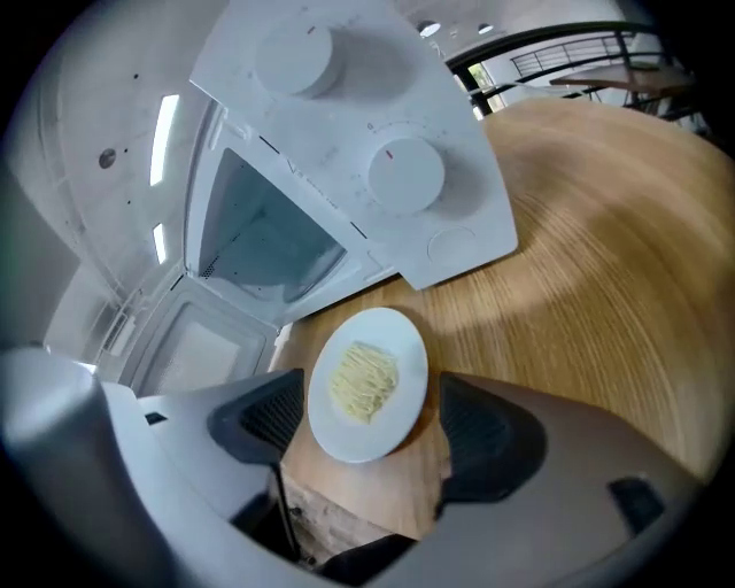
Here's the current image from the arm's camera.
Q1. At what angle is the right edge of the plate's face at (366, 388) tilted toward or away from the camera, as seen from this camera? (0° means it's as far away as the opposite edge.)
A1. 41° toward

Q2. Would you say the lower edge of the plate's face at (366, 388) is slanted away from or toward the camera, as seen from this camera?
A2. Toward

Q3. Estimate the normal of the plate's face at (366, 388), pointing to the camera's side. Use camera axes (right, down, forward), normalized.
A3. x=-0.65, y=-0.50, z=-0.57

